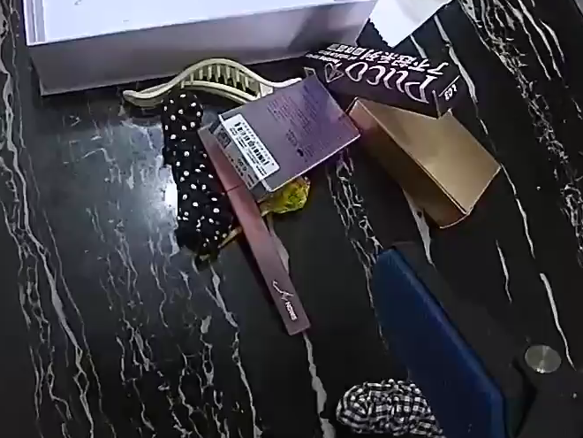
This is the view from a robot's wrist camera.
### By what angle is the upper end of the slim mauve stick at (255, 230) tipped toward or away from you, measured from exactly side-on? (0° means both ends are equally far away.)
1 degree toward me

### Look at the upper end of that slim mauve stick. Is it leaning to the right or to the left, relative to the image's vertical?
To the left

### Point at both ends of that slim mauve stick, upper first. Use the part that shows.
(204, 126) and (304, 333)

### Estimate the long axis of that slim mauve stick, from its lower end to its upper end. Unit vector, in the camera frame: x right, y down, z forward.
[-0.45, -0.89, -0.03]

